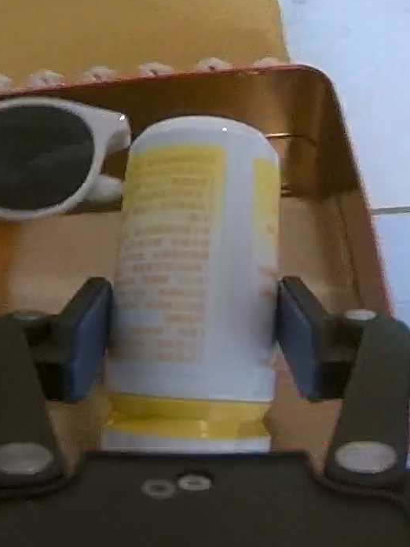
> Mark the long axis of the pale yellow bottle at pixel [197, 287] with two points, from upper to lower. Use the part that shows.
[209, 117] and [184, 456]
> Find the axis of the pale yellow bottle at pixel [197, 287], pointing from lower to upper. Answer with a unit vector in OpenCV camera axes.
(0.07, -0.97, 0.24)
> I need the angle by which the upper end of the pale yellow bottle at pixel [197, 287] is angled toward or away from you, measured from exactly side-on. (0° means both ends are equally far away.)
13 degrees away.
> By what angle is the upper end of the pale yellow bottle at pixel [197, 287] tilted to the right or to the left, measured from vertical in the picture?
4 degrees right.
